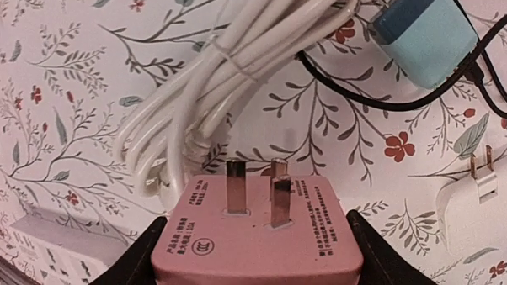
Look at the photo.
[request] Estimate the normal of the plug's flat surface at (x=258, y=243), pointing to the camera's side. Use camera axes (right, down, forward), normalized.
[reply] (0.00, -0.93, -0.37)
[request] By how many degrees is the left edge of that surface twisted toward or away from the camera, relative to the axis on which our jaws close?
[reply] 1° toward the camera.
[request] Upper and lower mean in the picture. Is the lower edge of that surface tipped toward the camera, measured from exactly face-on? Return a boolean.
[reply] True
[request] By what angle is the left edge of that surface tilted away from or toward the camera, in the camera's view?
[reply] 1° toward the camera.
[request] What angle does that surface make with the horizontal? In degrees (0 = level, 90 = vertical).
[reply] 87°.
